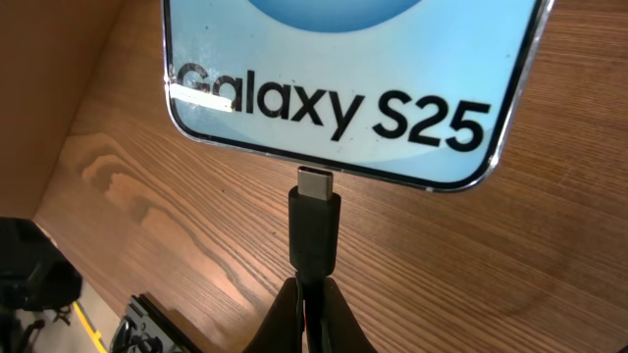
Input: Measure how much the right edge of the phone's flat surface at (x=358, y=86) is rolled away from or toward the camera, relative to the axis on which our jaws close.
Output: toward the camera by 19 degrees
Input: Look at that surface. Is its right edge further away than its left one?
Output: no
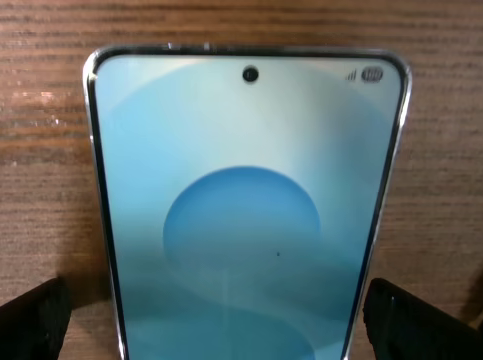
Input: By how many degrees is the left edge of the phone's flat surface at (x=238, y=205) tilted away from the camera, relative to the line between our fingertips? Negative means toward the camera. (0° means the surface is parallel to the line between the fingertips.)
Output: -4
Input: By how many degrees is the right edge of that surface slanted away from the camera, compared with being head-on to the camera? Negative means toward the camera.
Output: 7
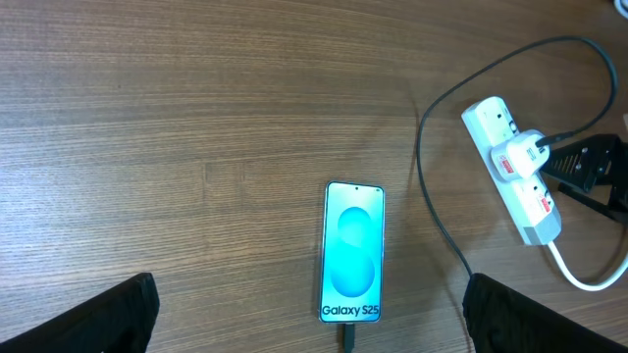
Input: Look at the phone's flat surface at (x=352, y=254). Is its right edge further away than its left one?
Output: yes
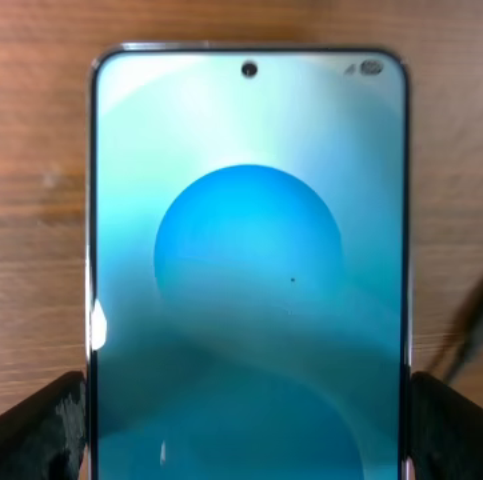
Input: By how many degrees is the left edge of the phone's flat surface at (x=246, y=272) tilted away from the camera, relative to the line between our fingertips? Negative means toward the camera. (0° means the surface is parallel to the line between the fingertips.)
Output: -2
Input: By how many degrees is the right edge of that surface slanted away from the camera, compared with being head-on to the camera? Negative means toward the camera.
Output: 2
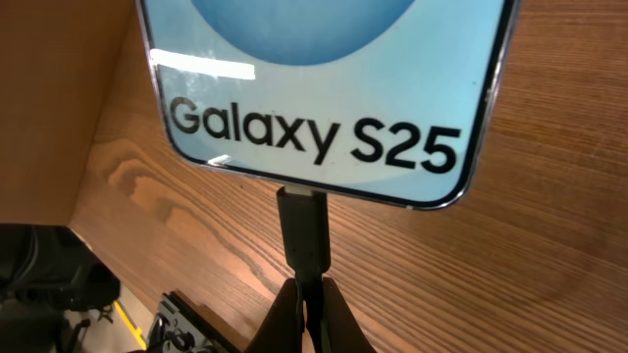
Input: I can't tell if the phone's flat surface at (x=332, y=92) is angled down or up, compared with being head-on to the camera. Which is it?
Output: down
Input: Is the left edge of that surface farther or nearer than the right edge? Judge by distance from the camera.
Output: farther
